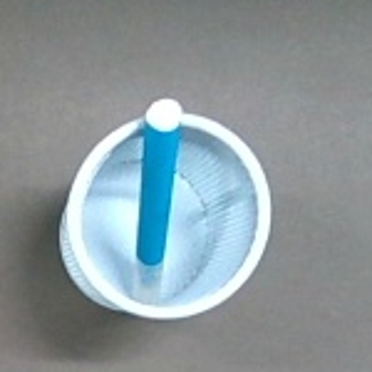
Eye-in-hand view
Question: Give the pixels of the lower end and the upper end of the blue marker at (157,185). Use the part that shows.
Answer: (149,266) and (165,100)

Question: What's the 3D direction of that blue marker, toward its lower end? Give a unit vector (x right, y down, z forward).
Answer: x=-0.06, y=0.63, z=0.77

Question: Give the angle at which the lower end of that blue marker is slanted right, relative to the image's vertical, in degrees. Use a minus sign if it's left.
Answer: -5

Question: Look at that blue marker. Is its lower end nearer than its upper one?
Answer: no

